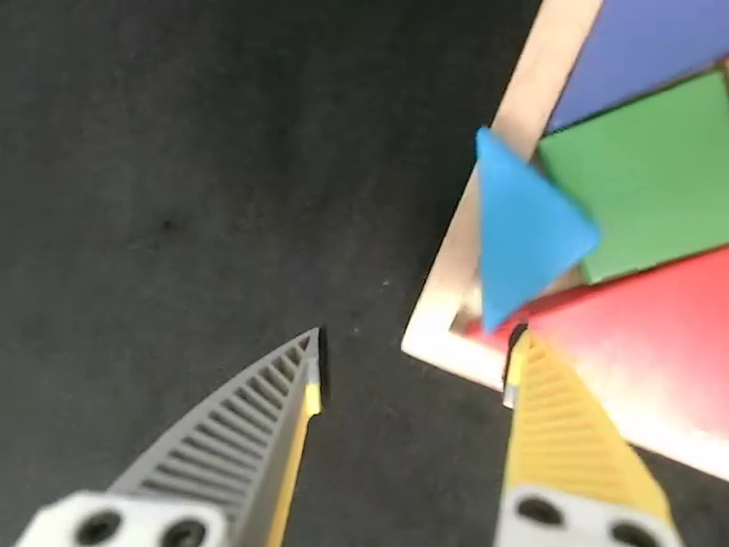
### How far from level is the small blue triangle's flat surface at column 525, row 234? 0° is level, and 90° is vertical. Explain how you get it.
Normal (right, down, forward): [-0.33, 0.35, -0.88]
Up: [-0.23, 0.34, -0.91]
Result: 6°

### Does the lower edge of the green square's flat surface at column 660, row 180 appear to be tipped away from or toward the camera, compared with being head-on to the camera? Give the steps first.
Normal (right, down, forward): [-0.25, 0.32, -0.91]
Result: Away from the camera

